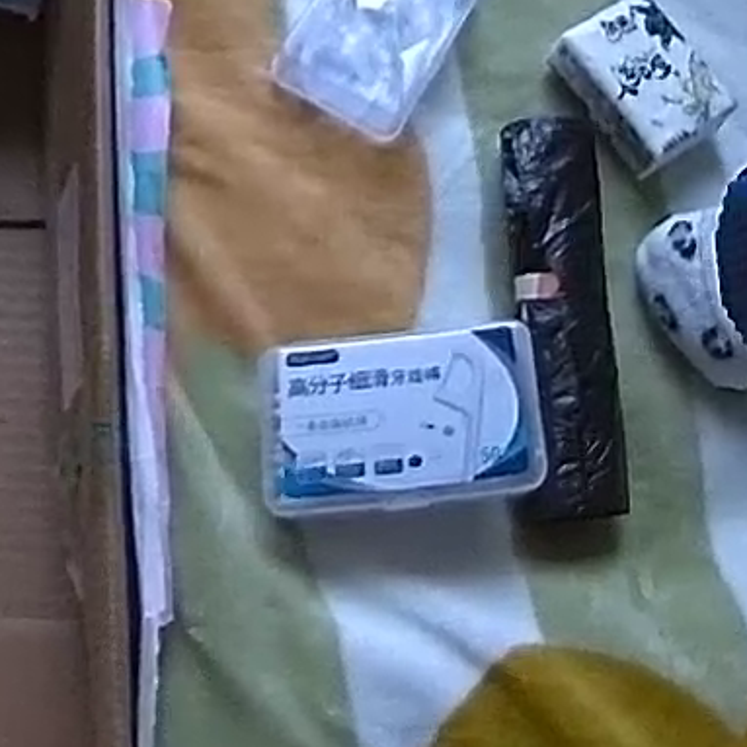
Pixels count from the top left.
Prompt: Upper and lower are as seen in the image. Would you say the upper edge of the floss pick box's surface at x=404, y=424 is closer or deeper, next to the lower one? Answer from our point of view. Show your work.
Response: Normal (right, down, forward): (-0.05, -0.21, -0.98)
Result: deeper

